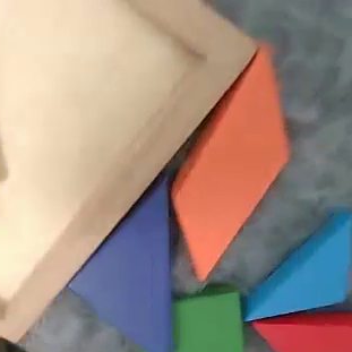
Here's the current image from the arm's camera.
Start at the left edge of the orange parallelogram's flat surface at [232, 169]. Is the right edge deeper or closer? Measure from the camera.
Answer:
Deeper
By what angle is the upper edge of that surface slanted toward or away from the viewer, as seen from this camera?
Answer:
Toward by 23 degrees
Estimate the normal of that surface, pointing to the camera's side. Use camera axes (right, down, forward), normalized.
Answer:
x=0.27, y=0.37, z=-0.89
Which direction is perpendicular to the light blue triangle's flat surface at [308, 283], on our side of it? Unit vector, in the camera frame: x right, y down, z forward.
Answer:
x=0.28, y=0.35, z=-0.90
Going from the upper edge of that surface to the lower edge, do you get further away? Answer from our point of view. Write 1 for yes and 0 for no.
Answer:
1
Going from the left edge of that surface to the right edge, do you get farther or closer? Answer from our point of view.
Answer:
Farther
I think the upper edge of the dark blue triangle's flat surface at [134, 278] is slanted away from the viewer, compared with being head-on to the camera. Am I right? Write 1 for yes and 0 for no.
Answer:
0
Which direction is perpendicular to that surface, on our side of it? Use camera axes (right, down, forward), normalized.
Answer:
x=0.15, y=0.14, z=-0.98
